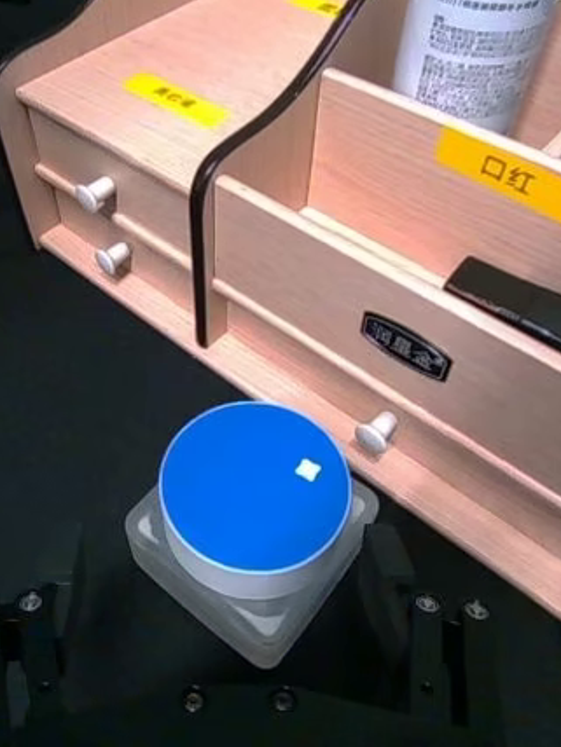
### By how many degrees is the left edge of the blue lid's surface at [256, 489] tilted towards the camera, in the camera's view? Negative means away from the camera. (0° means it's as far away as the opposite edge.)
0

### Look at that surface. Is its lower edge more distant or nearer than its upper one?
nearer

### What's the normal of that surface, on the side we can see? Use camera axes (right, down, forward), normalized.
(0.02, -0.61, -0.80)

